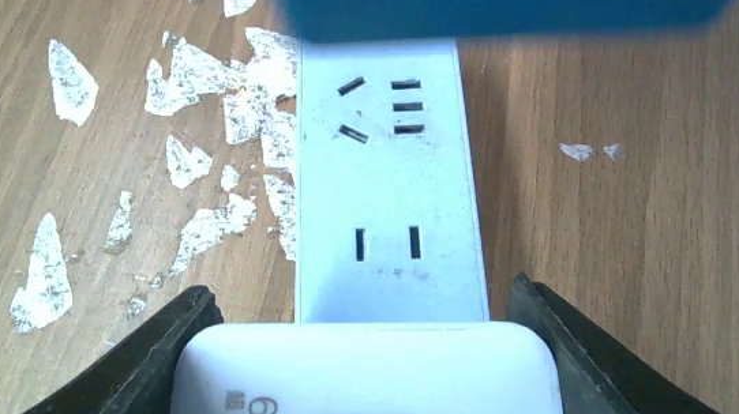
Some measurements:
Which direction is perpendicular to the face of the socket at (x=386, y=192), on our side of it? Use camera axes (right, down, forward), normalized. x=-0.04, y=-0.24, z=-0.97
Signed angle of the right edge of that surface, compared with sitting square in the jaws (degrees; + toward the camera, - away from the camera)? 3
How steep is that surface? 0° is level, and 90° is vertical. 1°
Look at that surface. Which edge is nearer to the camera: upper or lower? lower
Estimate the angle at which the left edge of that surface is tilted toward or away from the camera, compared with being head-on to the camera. 1° away
